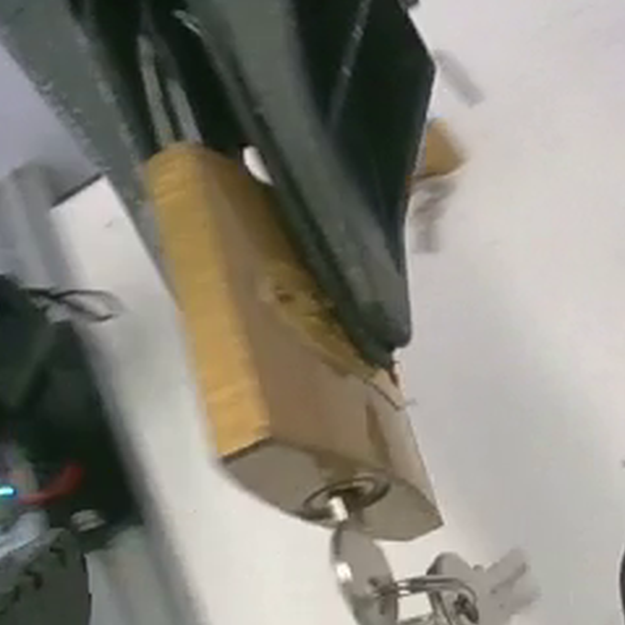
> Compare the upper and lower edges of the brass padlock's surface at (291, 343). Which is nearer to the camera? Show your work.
Normal (right, down, forward): x=0.79, y=-0.47, z=-0.41
Result: The lower edge.
